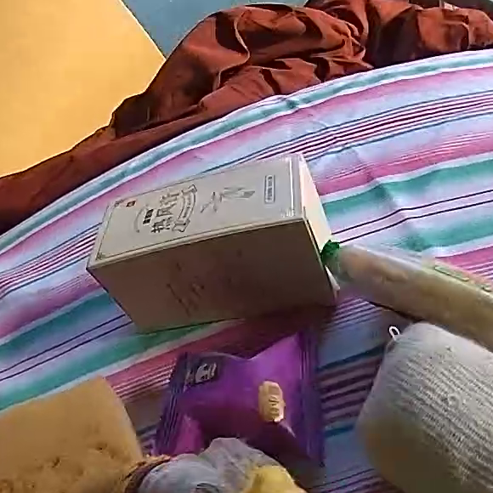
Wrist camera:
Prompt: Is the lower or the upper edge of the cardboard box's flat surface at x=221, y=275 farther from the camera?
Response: Lower.

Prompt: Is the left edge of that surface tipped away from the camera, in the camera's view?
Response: Yes.

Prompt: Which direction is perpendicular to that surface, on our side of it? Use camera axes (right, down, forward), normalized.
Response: x=-0.08, y=0.63, z=-0.77

